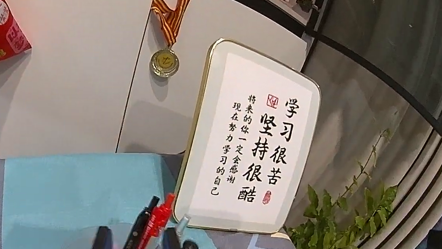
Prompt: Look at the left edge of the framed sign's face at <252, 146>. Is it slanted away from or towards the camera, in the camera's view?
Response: towards the camera

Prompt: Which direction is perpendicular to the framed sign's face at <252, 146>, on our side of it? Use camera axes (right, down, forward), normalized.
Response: (0.41, 0.10, -0.91)

